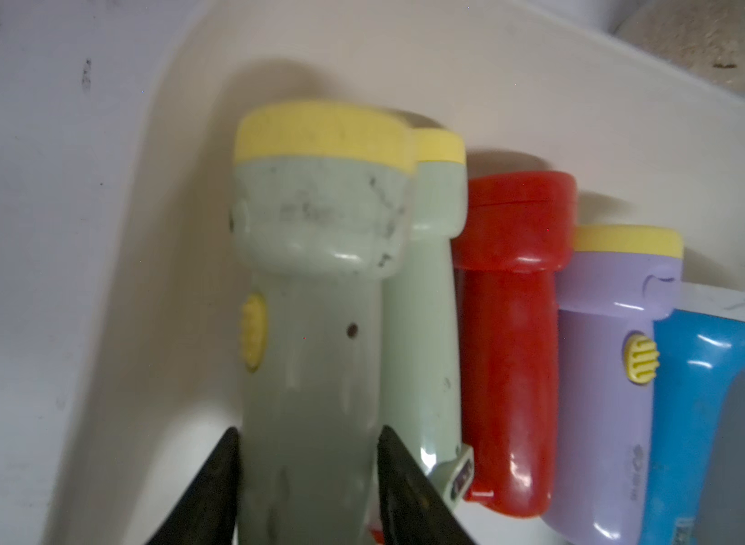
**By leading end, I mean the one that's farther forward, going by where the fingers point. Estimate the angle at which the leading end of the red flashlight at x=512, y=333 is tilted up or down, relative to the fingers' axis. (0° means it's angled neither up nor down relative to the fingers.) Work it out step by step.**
Ends: upper x=517, y=172; lower x=505, y=516
Axis, lower to upper (right, down, forward): x=0.02, y=-1.00, z=-0.05
Fingers: x=-0.19, y=-0.47, z=0.86
Result: 65° up

